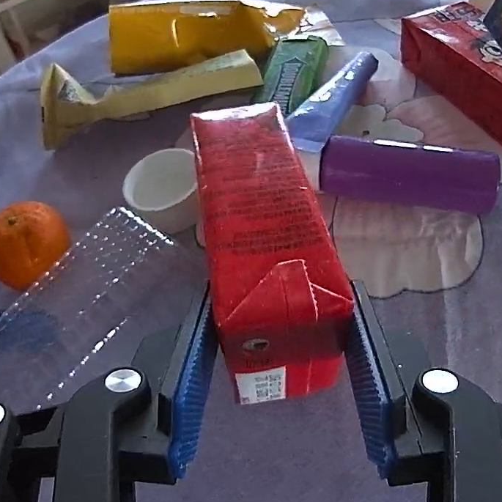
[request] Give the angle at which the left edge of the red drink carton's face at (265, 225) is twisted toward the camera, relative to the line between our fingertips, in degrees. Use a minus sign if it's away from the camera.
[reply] -3
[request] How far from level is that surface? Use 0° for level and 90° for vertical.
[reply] 6 degrees
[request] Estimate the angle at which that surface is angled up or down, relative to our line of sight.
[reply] 40 degrees up
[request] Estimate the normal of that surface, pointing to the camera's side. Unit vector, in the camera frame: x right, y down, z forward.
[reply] [-0.08, -0.60, -0.80]
